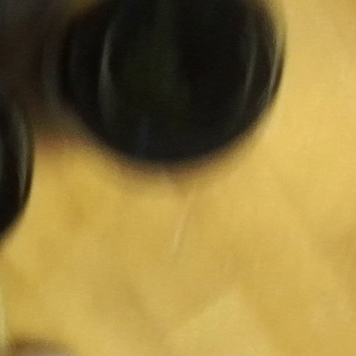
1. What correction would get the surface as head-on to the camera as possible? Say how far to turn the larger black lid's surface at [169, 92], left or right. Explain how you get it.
Normal (right, down, forward): [0.23, 0.07, -0.97]
Result: Turn it 13 deg left.
